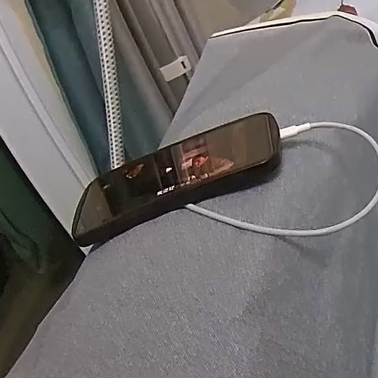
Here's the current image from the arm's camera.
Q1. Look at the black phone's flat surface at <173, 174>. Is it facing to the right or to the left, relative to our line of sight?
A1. to the left

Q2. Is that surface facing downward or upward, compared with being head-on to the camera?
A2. upward

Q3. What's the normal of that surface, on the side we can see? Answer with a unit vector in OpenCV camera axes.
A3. x=-0.39, y=-0.76, z=-0.51

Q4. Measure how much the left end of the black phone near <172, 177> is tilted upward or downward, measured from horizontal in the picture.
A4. 22 degrees downward

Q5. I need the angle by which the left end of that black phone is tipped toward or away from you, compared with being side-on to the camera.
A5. 15 degrees away from me

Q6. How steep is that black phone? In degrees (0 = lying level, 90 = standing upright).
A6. 7 degrees

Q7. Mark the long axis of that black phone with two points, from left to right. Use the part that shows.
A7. <68, 225> and <281, 137>

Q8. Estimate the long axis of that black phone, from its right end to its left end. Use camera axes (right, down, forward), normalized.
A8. x=-0.92, y=0.32, z=0.22

